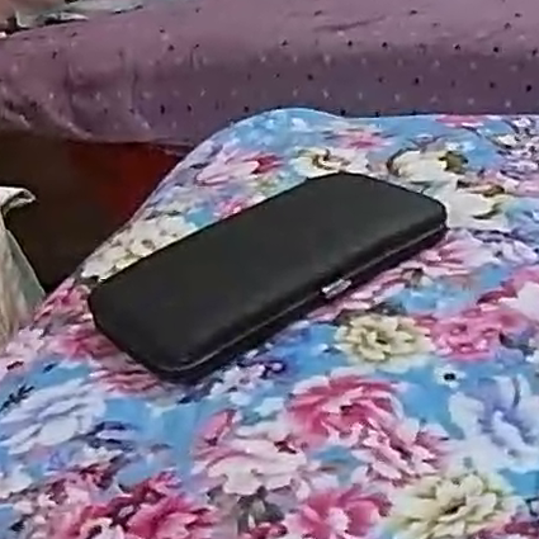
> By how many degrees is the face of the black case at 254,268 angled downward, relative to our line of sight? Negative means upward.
-59
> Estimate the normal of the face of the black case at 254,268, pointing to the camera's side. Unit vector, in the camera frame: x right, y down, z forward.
(-0.10, -0.85, -0.51)
